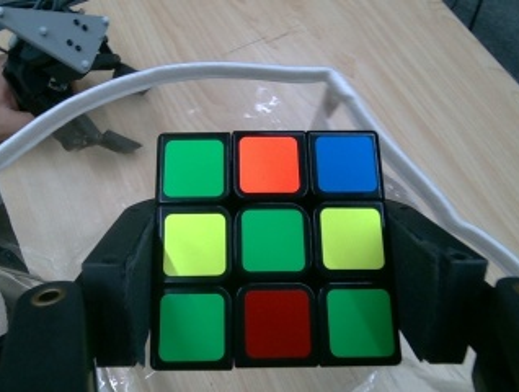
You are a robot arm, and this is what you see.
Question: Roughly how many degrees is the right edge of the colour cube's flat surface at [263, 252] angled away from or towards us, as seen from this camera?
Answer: away from us by 4°

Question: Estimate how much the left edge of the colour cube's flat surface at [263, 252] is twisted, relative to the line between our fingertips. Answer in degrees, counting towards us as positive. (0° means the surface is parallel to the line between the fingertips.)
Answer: -1

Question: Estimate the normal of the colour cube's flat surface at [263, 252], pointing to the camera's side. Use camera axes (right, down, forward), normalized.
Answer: [0.06, -0.28, -0.96]

